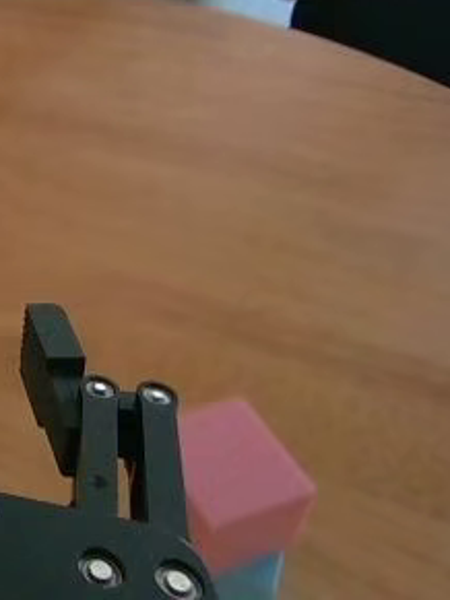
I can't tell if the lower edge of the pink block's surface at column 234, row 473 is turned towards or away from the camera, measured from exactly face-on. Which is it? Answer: Towards.
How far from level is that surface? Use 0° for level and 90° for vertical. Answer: 1°.
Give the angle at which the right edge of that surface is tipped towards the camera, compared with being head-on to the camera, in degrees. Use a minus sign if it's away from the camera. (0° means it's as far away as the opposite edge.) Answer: -14
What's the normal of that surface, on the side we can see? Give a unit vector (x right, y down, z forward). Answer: [0.18, -0.65, -0.74]
